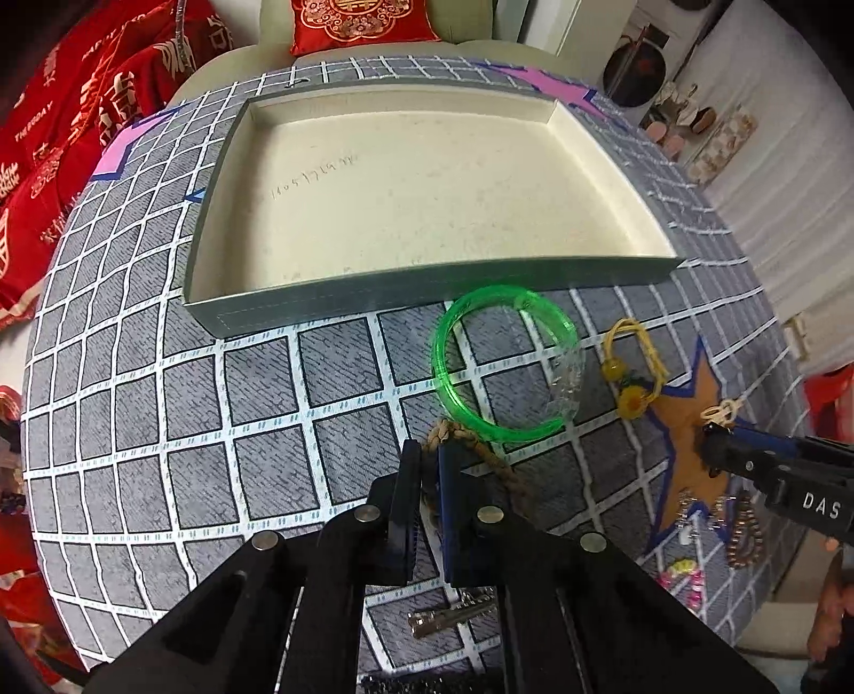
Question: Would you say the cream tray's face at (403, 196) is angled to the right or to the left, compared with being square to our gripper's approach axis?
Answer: Right

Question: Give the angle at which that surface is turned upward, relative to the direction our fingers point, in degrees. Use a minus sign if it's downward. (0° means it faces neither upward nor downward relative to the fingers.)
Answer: 35

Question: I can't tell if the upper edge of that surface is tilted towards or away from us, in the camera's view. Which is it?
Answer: Away

